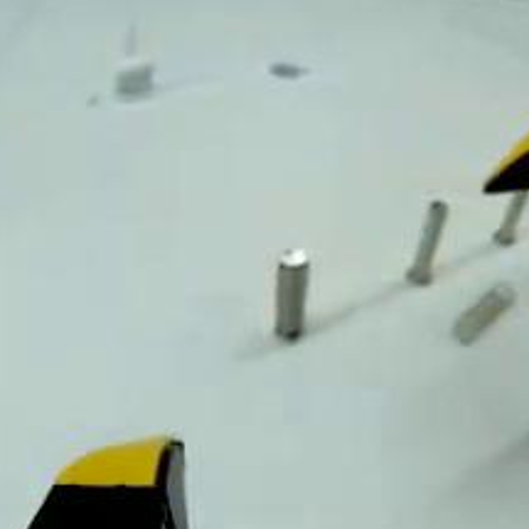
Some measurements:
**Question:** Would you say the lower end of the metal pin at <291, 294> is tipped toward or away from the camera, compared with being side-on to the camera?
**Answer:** away

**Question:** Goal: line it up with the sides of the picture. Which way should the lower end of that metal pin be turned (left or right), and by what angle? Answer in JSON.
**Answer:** {"turn": "right", "degrees": 4}

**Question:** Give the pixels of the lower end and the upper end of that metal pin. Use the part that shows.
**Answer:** <289, 339> and <295, 249>

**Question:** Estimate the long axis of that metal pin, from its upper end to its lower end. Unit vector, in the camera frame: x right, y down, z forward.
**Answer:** [-0.02, 0.72, 0.69]

